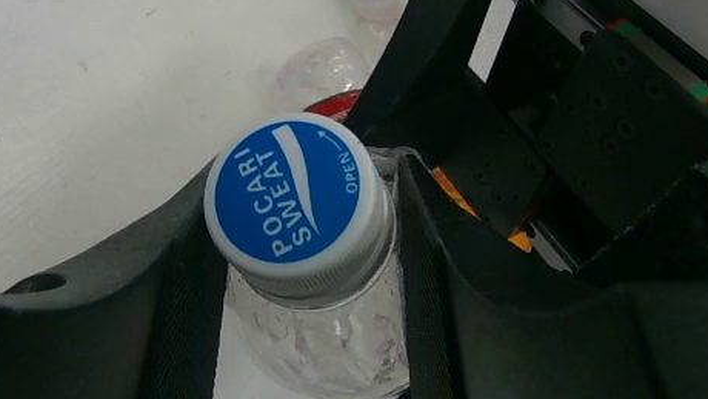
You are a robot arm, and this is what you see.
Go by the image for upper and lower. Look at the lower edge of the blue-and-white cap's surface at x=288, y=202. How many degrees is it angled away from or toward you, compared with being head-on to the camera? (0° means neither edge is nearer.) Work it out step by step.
Normal (right, down, forward): (-0.11, -0.38, -0.92)
Result: 23° toward me.

